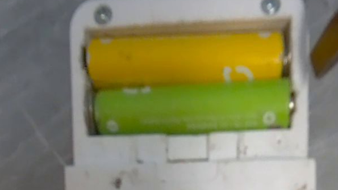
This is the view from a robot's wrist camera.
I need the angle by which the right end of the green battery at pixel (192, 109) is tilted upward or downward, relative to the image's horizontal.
3° up
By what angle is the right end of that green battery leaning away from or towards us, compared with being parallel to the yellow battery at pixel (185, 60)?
2° towards
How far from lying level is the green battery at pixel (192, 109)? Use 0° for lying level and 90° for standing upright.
8°
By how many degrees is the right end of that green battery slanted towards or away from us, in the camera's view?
7° towards
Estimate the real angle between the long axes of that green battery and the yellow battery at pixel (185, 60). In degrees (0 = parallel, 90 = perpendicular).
3°
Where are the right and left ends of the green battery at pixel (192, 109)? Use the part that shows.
(292, 103) and (93, 114)
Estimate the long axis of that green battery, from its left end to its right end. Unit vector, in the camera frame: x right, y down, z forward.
x=0.98, y=-0.07, z=-0.17
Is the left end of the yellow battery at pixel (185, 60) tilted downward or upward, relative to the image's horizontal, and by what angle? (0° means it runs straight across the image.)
2° down
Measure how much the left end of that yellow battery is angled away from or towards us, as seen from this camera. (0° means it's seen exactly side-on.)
6° away
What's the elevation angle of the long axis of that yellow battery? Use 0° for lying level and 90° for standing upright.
10°
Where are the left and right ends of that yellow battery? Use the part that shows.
(86, 63) and (284, 56)
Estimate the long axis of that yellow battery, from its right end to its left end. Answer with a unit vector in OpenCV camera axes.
x=-0.99, y=0.04, z=0.13
